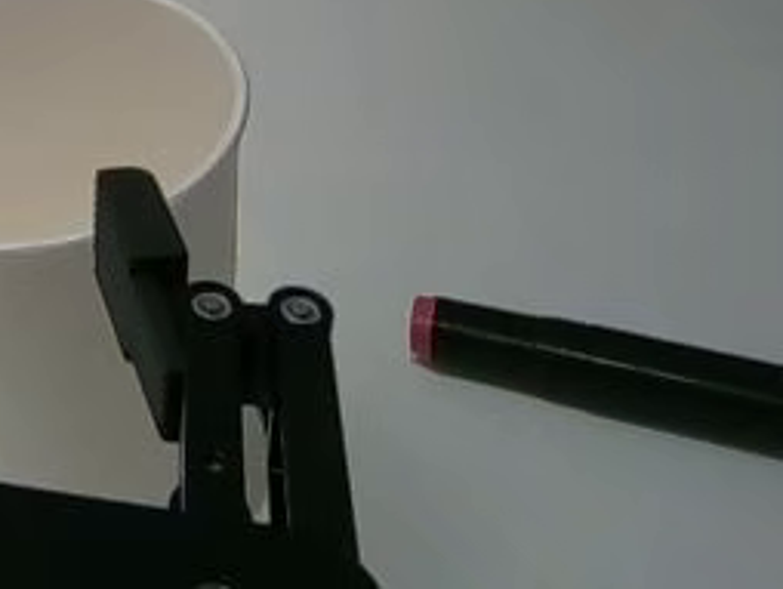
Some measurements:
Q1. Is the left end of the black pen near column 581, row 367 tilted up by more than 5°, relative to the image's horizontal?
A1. yep

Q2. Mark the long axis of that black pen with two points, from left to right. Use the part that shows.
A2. column 412, row 326 and column 781, row 417

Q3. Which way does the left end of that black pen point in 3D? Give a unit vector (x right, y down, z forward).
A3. [-0.98, -0.16, 0.08]

